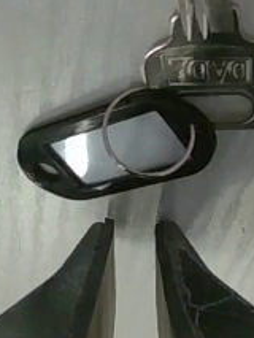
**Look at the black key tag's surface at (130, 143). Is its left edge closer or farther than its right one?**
farther

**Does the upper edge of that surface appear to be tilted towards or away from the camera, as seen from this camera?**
towards

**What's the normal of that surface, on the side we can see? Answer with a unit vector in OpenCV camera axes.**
(-0.32, 0.67, -0.67)

